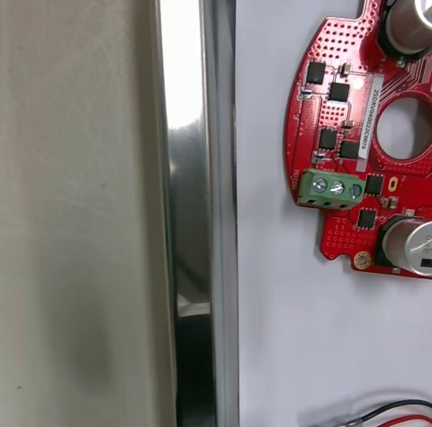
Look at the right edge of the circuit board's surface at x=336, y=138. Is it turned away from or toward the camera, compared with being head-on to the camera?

away

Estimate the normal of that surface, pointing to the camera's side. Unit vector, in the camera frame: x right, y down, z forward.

x=0.09, y=0.02, z=-1.00

